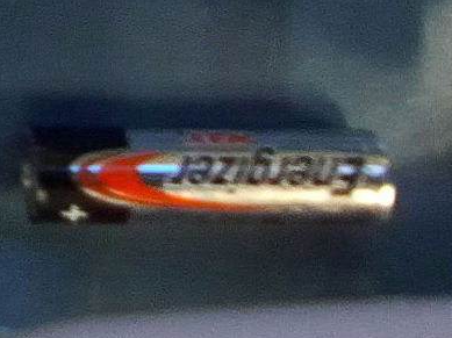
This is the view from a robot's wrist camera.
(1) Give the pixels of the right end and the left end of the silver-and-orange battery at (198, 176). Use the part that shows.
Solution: (393, 178) and (22, 175)
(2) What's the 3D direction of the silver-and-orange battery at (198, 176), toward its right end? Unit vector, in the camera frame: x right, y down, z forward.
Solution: (0.97, -0.02, 0.25)
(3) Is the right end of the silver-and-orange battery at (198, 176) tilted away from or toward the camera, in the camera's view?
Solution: Away
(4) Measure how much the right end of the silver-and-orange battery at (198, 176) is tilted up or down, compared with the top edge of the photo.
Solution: Down by 1°
